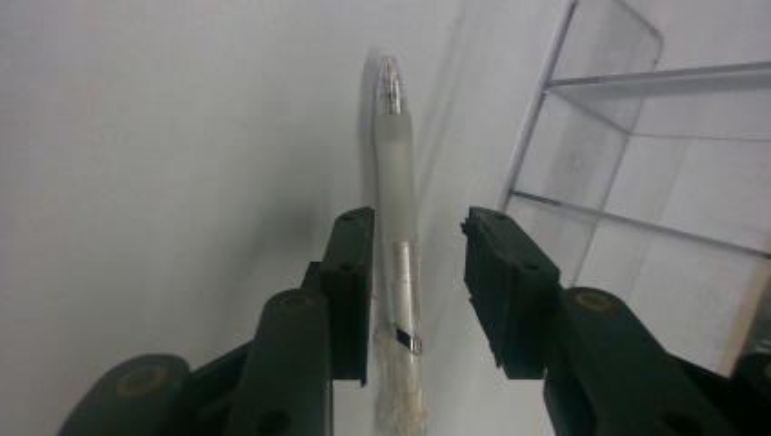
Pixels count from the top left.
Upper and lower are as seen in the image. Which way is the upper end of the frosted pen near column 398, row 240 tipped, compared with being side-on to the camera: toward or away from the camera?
Toward the camera.

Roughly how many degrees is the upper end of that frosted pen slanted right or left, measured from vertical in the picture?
Left by 2°.

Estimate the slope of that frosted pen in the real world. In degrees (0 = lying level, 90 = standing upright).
0°.

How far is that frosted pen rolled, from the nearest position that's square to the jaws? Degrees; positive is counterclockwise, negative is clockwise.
3

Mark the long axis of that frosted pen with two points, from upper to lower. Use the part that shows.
column 391, row 56 and column 406, row 435

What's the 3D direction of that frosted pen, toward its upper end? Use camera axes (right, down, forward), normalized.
[-0.05, -0.96, -0.28]

